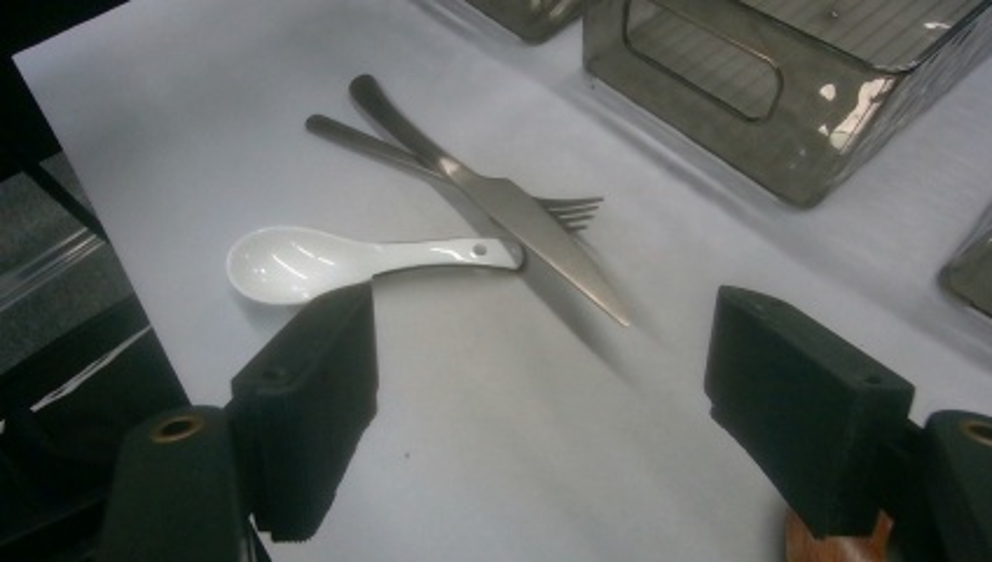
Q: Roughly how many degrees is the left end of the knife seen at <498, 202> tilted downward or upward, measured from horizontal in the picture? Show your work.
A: Ends: left <350, 85>; right <638, 312>
Result: up by 38°
